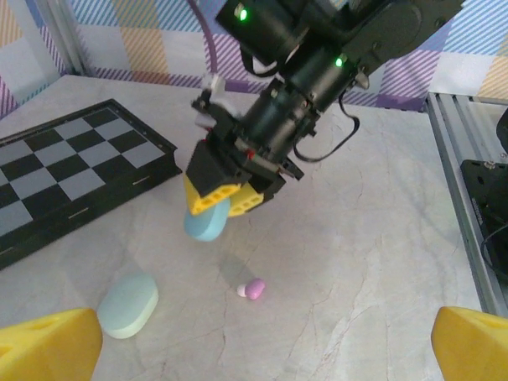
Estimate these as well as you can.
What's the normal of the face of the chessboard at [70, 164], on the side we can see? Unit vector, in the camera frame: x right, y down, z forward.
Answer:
x=-0.01, y=-0.72, z=-0.69
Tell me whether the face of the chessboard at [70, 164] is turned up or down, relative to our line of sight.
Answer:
up
